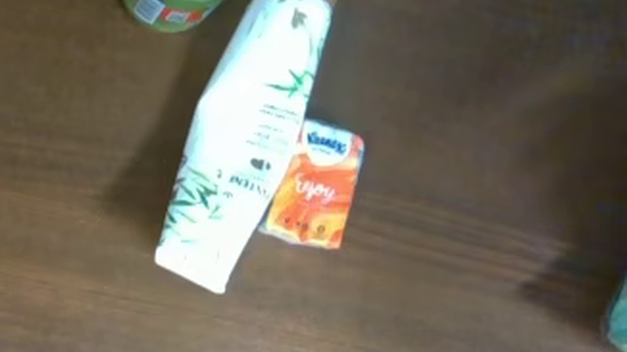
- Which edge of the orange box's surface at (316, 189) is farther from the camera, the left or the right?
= The right edge.
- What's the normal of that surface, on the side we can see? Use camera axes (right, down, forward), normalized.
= x=0.51, y=-0.11, z=-0.85
